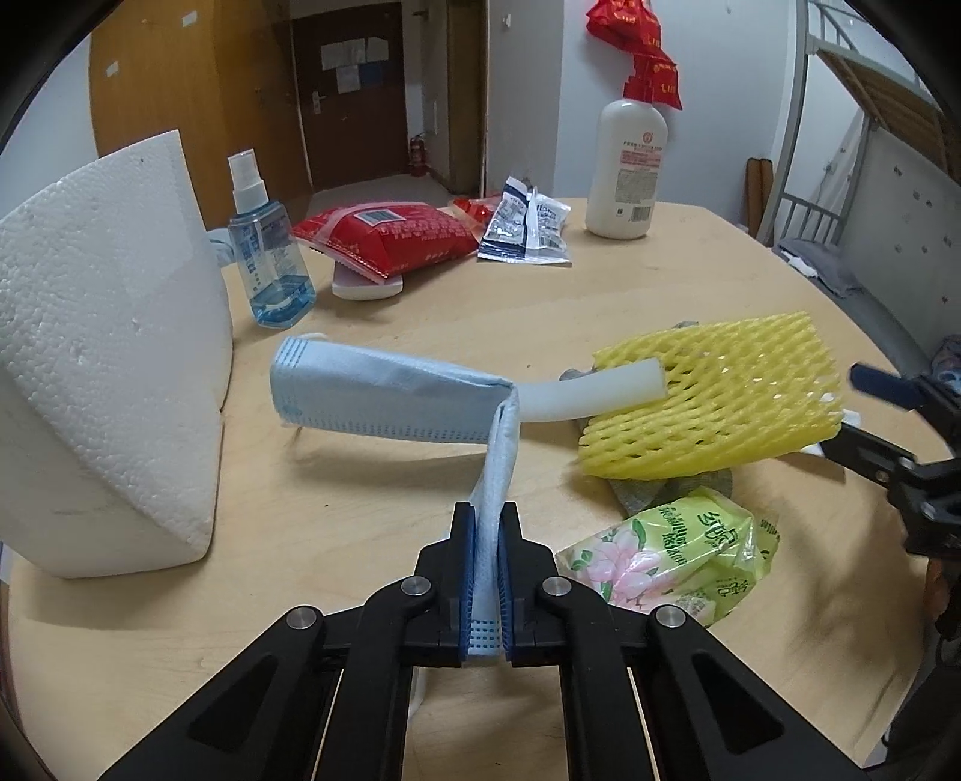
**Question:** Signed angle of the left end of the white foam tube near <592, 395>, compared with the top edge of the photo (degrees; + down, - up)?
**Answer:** 12

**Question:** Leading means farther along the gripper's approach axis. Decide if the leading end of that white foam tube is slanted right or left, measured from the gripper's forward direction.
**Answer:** left

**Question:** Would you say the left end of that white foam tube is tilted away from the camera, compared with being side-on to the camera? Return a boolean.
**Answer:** true

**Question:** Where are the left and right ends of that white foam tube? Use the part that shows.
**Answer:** <518, 410> and <666, 380>

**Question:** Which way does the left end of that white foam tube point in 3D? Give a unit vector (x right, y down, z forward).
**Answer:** (-0.85, 0.21, 0.49)

